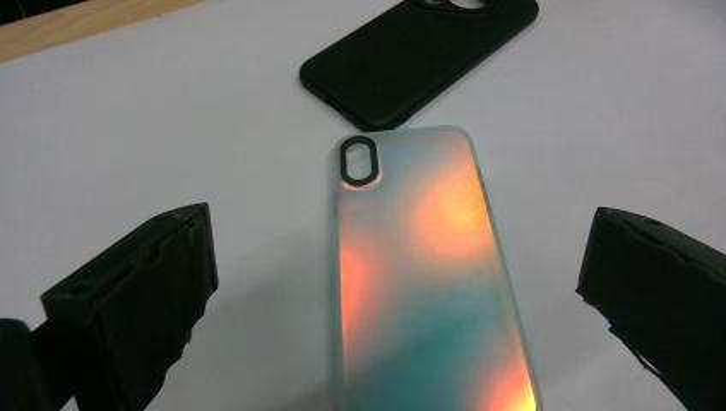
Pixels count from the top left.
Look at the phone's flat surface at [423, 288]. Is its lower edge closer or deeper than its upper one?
Closer.
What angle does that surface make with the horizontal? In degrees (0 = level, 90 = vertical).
2°.
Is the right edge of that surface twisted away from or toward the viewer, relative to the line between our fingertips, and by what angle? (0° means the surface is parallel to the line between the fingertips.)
Toward the viewer by 2°.
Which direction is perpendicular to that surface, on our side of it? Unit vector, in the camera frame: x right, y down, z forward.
(-0.04, -0.48, -0.88)
